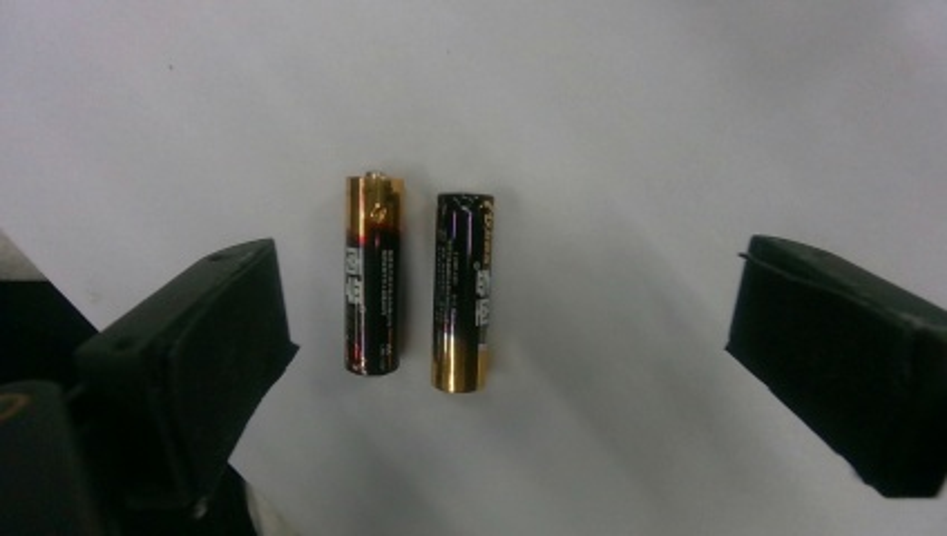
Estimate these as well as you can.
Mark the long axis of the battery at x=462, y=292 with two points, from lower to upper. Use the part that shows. x=456, y=392 and x=467, y=194
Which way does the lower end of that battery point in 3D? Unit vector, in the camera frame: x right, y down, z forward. (-0.06, 0.99, 0.15)
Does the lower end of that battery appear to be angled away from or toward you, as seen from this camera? away from me
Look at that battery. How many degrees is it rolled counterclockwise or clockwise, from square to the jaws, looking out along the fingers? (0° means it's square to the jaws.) clockwise by 3 degrees
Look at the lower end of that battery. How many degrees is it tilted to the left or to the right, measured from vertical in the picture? to the left by 3 degrees
